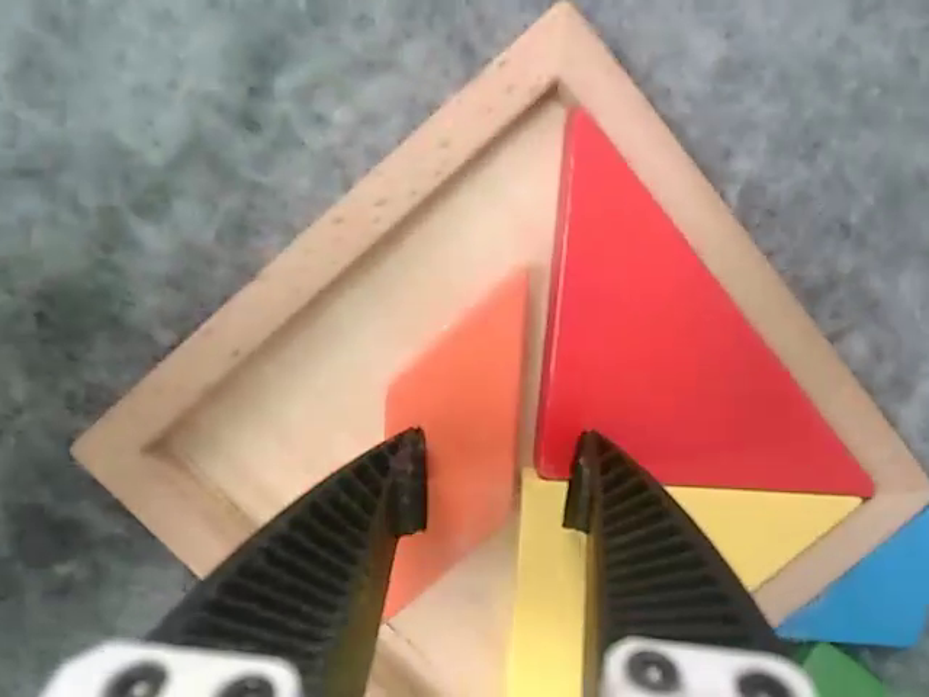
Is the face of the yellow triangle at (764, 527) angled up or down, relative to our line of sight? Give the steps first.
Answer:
Normal (right, down, forward): x=0.04, y=0.14, z=-0.99
Result: Down
